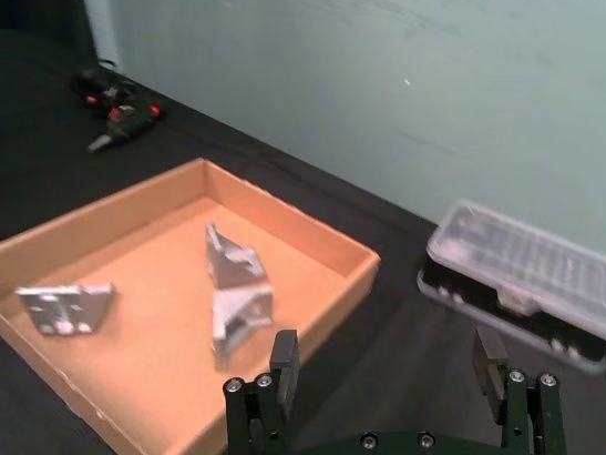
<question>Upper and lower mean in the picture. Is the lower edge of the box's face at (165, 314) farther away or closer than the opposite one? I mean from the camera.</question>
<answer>closer</answer>
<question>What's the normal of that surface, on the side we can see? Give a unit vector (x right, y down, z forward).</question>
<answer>x=0.11, y=-0.78, z=-0.62</answer>
